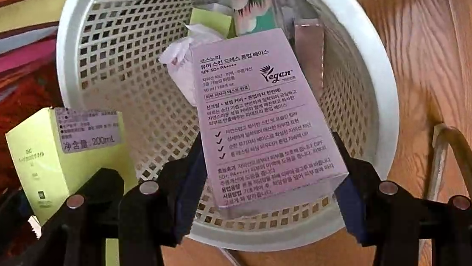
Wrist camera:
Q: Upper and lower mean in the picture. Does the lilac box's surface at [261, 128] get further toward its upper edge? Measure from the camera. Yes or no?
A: yes
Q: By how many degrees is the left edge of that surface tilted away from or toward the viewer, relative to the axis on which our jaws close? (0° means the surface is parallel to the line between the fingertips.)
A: away by 3 deg
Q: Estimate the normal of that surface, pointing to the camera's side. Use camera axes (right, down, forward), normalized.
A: x=-0.16, y=-0.44, z=-0.89
